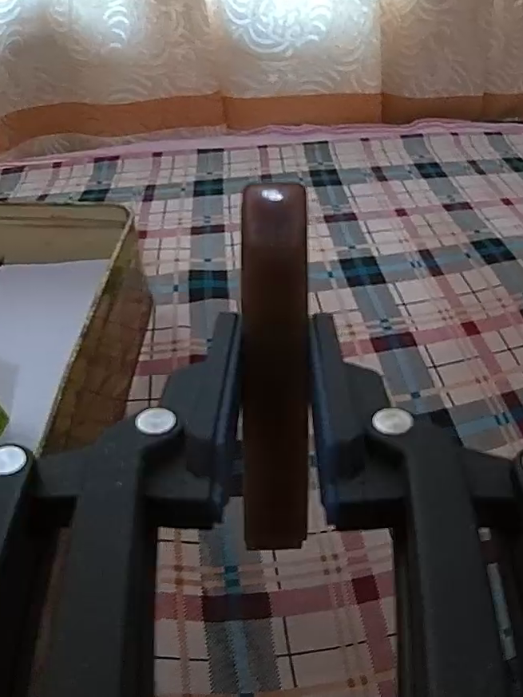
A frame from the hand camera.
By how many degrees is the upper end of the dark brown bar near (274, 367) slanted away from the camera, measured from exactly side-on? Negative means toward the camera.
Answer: -10
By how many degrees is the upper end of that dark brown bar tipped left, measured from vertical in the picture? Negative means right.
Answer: 0
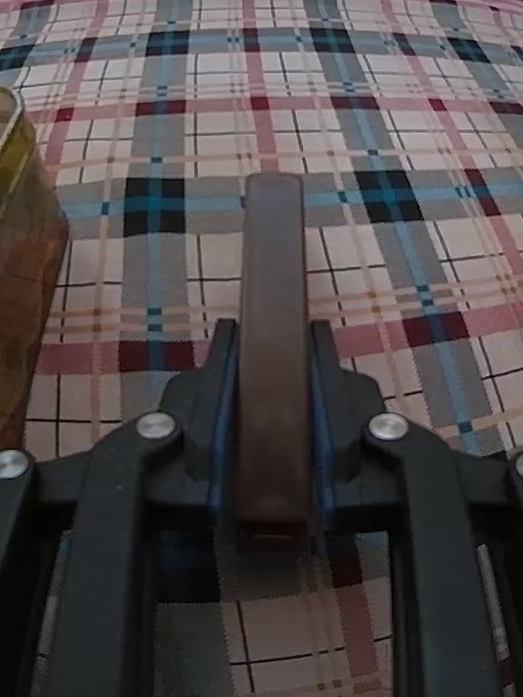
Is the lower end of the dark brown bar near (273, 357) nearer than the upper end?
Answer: yes
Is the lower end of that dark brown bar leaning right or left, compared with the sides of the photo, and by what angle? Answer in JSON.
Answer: {"direction": "none", "degrees": 0}
